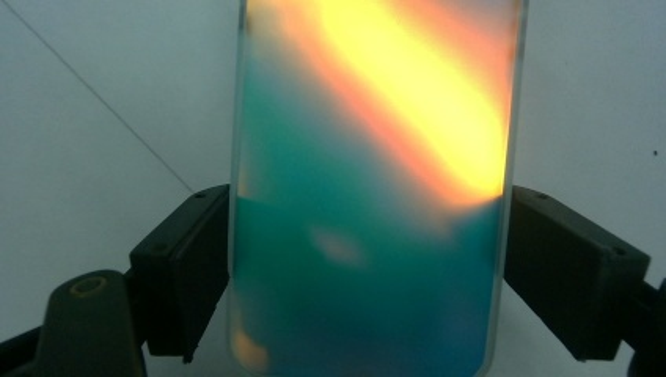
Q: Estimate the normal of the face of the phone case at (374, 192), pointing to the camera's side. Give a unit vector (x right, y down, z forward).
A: (-0.01, 0.11, -0.99)
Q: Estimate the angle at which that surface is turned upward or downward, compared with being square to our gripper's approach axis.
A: 12° upward
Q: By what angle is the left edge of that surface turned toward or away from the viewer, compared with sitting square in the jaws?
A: 1° away from the viewer
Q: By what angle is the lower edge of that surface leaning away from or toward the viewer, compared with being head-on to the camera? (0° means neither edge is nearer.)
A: 7° away from the viewer
